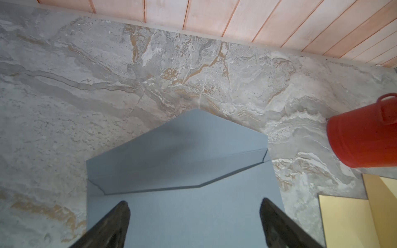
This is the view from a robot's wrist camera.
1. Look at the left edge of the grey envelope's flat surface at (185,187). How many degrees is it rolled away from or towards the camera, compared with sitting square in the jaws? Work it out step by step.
Normal (right, down, forward): x=0.30, y=-0.31, z=-0.90
Line between the fingertips: x=1.00, y=0.00, z=0.02
Result: Towards the camera by 16°.
